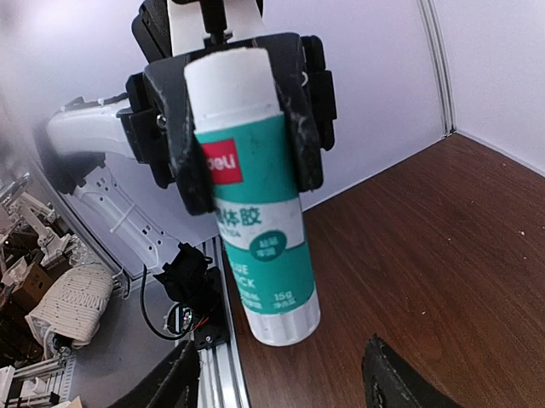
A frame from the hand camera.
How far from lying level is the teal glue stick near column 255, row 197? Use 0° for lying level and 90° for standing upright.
72 degrees

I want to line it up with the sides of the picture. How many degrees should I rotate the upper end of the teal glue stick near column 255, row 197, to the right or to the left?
turn it 14 degrees right

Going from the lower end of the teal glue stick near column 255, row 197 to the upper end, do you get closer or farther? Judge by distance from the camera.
closer

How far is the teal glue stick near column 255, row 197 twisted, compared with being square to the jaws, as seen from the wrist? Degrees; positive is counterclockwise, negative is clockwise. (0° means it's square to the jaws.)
11

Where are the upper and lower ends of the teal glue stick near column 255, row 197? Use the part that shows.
column 222, row 51 and column 293, row 343

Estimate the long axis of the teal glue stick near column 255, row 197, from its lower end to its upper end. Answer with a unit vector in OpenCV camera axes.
[-0.21, -0.92, -0.32]

